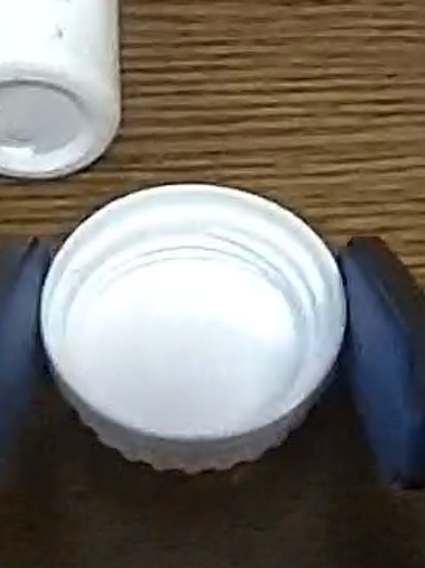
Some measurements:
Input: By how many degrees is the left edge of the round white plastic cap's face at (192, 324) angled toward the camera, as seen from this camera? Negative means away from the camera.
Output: 0
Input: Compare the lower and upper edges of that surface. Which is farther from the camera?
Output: upper
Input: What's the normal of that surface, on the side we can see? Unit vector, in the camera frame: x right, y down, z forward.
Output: x=0.01, y=-0.48, z=-0.88
